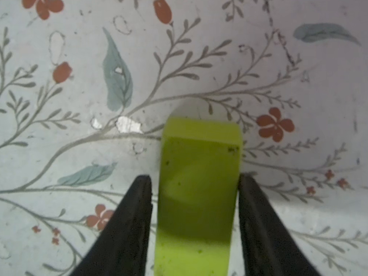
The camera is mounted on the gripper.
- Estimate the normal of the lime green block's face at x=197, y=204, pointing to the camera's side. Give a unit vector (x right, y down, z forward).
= [-0.09, 0.47, -0.88]
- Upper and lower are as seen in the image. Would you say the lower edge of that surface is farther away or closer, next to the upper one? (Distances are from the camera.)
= Farther away.
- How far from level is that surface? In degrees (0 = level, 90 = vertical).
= 1 deg.
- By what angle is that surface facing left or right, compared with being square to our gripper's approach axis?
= 3 deg left.
